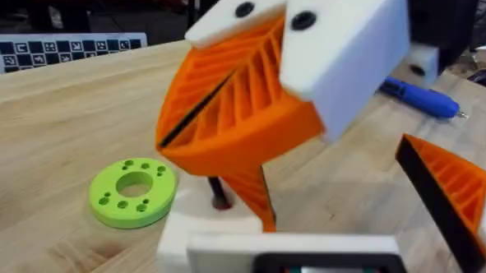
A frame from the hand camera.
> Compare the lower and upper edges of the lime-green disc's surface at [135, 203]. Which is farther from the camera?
Upper
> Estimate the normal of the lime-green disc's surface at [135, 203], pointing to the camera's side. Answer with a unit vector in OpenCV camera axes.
(0.12, -0.78, -0.62)
